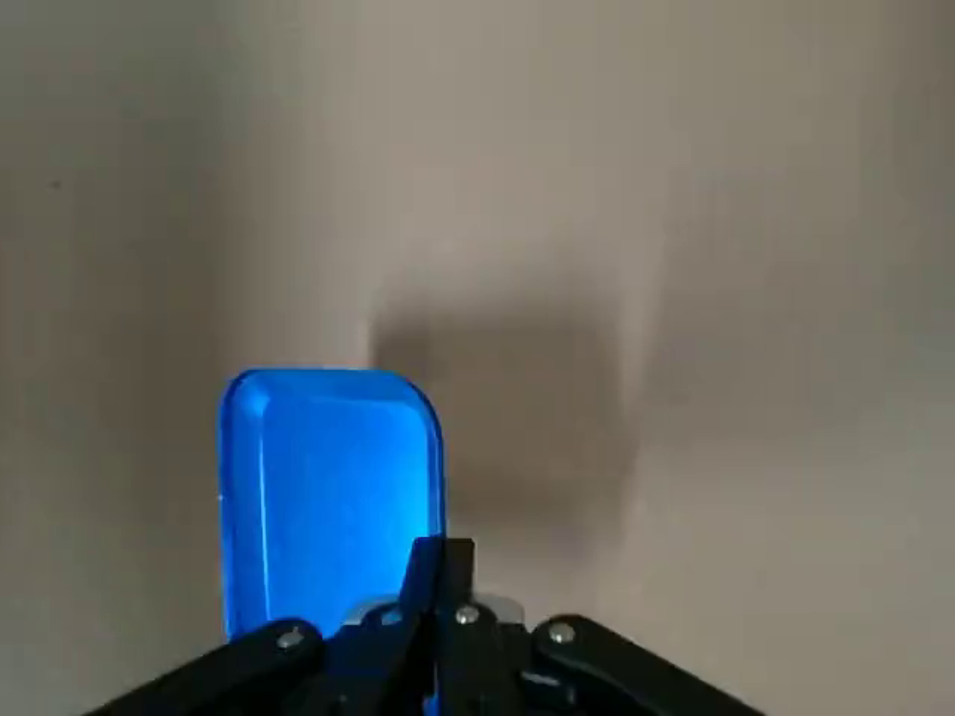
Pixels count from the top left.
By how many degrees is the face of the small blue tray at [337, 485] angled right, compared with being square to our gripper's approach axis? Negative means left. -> -15
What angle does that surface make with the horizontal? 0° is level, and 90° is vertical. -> 6°
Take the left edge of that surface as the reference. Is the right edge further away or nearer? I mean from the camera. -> nearer
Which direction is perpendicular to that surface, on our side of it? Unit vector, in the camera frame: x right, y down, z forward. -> [-0.26, 0.05, -0.96]
